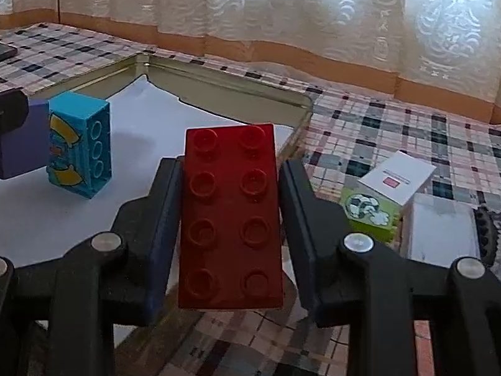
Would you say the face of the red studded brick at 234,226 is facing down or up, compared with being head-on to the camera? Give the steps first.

Normal (right, down, forward): (-0.02, -0.31, -0.95)
Result: Up

